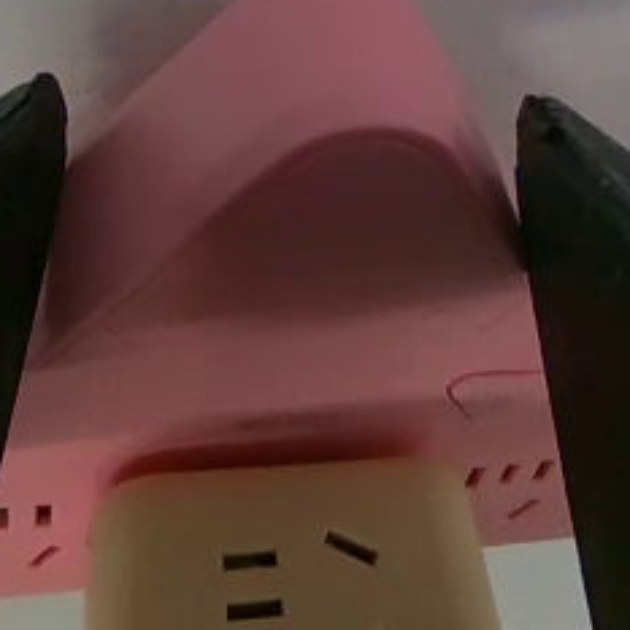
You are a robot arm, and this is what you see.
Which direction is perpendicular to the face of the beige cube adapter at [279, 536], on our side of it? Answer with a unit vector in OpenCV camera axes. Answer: x=0.09, y=-0.59, z=-0.80
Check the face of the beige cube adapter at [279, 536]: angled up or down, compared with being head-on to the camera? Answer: up
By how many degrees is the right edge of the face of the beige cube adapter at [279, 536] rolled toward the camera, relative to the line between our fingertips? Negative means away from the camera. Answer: -6
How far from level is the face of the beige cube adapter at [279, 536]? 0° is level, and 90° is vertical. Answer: 81°
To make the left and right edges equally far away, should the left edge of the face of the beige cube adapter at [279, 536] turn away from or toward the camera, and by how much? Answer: turn it 4° away from the camera
